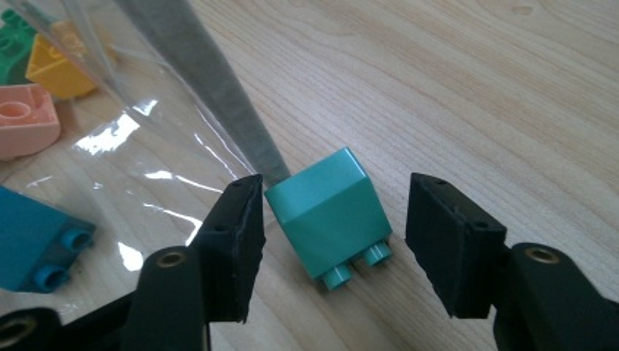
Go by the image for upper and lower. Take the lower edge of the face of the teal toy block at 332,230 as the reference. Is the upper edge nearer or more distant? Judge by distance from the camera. nearer
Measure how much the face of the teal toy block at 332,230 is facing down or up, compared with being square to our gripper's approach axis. 0 deg
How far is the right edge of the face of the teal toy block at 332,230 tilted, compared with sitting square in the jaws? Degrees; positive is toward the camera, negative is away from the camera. -12
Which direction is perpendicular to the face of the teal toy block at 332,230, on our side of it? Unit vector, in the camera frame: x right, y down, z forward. x=0.21, y=0.29, z=-0.93
